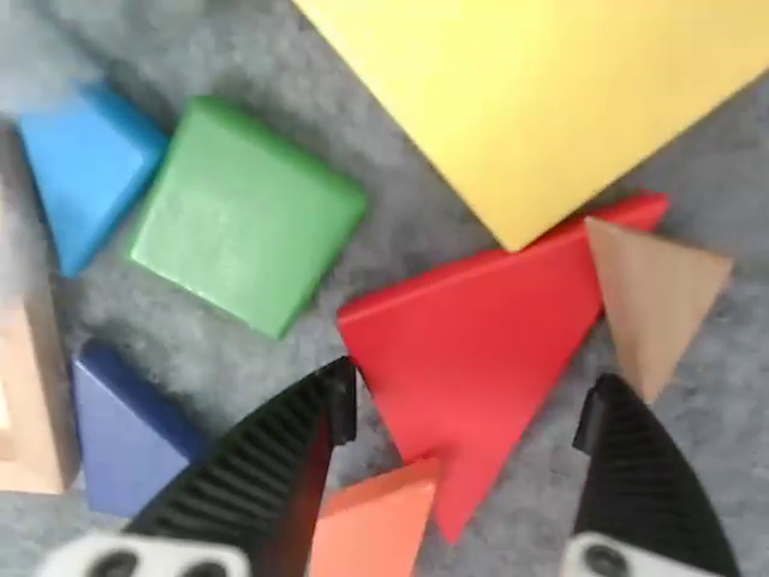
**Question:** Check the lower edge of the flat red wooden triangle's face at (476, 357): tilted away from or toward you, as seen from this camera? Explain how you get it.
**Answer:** Normal (right, down, forward): (-0.02, 0.43, -0.90)
Result: Away from me

